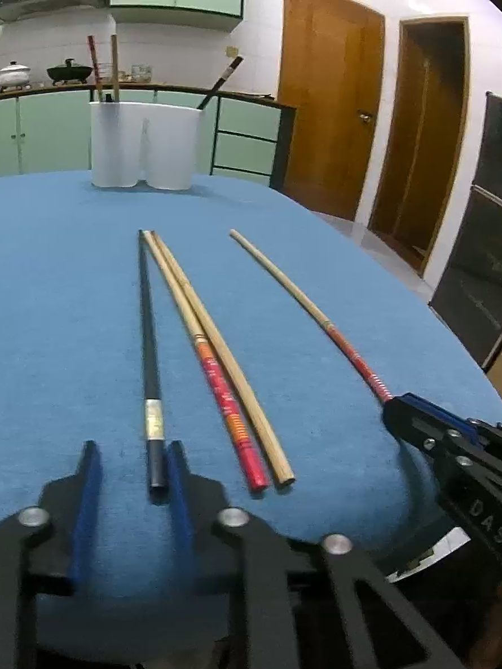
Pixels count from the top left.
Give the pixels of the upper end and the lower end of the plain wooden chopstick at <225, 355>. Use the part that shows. <152, 232> and <288, 483>
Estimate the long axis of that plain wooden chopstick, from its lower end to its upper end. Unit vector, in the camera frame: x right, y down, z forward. x=-0.42, y=-0.62, z=0.67
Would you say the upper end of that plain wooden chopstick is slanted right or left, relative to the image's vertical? left
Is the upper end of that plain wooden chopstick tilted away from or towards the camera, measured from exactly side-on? away
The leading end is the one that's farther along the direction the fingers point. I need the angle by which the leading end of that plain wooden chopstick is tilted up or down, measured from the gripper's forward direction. 29° up
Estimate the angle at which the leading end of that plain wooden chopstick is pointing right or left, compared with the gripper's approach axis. 12° left
